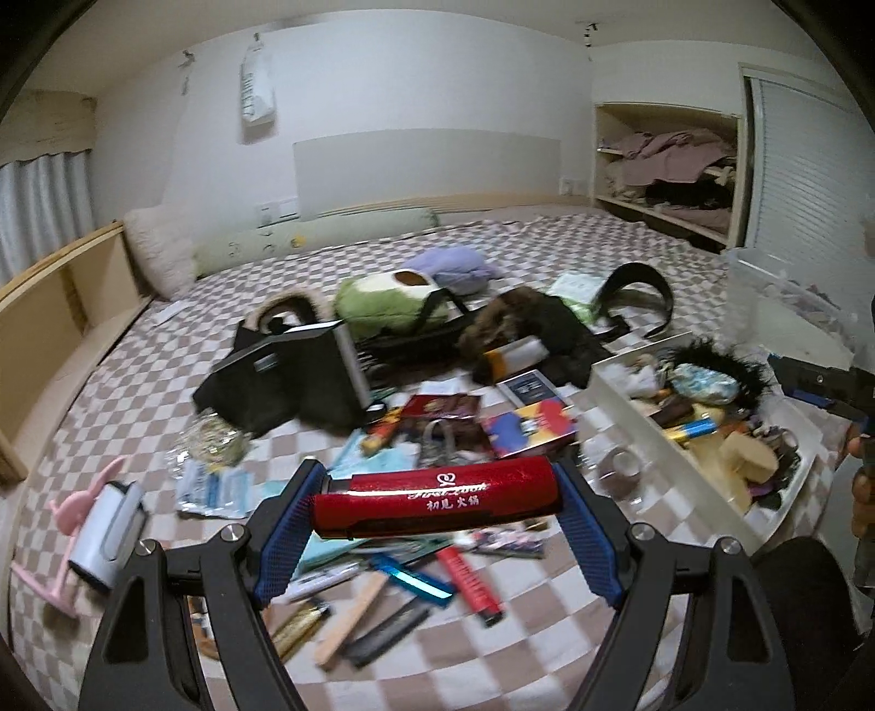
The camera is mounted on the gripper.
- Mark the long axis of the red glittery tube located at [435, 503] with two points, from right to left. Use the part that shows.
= [559, 478] and [310, 516]
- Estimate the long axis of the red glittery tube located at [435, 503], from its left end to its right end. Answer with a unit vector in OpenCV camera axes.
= (0.99, -0.11, 0.13)
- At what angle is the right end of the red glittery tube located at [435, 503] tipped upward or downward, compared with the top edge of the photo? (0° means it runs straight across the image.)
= 9° up
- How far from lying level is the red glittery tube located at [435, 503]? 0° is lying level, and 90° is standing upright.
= 1°
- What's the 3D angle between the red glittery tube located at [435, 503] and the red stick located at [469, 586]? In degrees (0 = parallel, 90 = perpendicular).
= 70°
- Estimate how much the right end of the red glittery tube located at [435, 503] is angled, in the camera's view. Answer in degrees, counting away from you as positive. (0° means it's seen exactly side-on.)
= 4
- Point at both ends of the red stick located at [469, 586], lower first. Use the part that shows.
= [497, 622] and [442, 548]
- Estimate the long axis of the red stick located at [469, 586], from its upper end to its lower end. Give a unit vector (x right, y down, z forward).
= (0.50, 0.41, -0.77)
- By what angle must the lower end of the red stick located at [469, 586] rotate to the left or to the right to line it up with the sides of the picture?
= turn it 37° left
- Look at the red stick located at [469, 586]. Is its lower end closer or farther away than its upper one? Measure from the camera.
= closer
